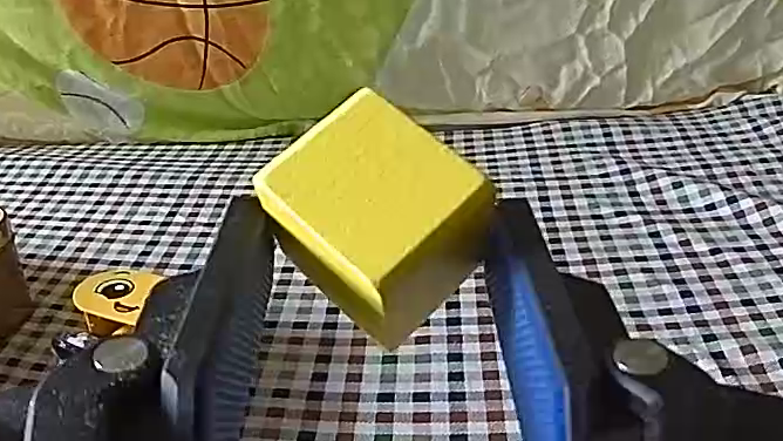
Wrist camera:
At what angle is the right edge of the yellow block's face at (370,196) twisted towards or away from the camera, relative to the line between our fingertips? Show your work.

Normal (right, down, forward): (-0.04, -0.45, -0.89)
Line between the fingertips: (1.00, 0.00, 0.03)
Result: 4 deg towards

